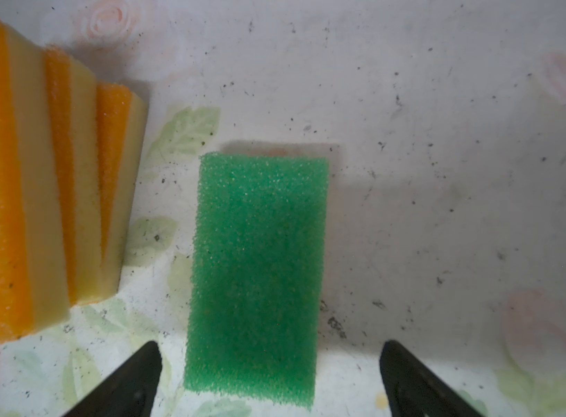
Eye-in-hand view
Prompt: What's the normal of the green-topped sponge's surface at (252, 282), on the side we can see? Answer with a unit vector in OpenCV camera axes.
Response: x=-0.05, y=-0.10, z=-0.99

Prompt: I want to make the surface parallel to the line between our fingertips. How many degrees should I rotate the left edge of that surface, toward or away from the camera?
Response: Turn it 6 degrees toward the camera

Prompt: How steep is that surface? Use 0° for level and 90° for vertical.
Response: 0 degrees

